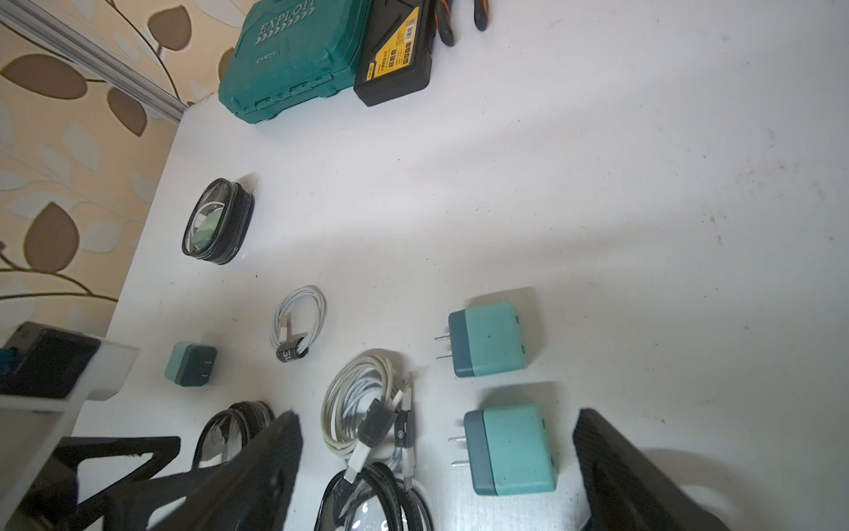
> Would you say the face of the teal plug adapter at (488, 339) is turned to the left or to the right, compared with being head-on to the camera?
Left
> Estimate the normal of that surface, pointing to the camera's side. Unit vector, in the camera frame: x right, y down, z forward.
x=-0.35, y=-0.28, z=-0.89
